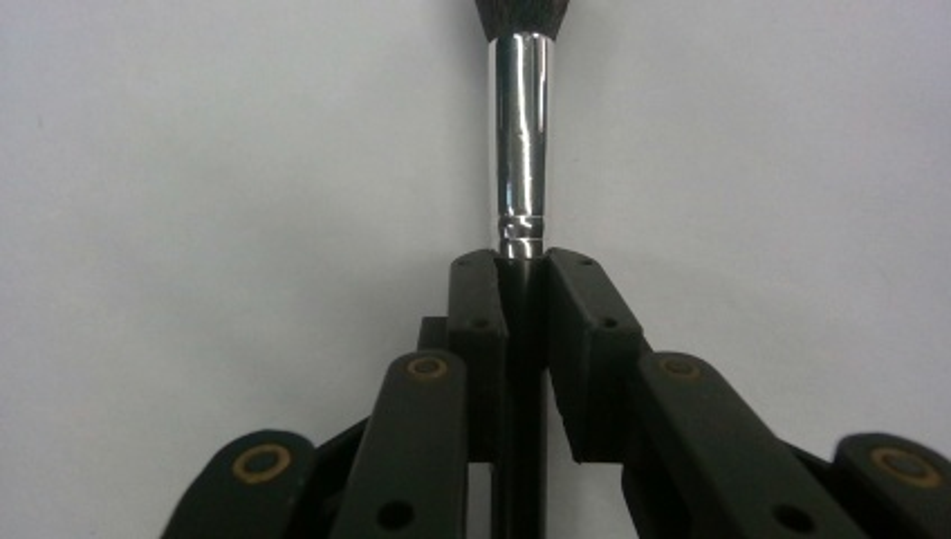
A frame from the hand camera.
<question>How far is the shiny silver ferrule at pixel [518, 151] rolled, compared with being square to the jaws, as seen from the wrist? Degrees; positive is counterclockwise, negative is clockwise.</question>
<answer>0</answer>
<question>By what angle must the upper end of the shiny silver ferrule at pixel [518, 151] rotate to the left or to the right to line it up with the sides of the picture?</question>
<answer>Turn it 1° left</answer>
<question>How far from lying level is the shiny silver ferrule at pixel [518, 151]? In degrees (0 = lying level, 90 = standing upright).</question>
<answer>12°</answer>
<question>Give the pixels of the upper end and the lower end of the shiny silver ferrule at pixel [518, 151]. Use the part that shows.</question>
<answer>[519, 34] and [516, 257]</answer>
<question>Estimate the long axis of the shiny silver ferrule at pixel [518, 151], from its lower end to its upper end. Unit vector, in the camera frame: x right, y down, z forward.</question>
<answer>(0.00, -0.99, -0.13)</answer>
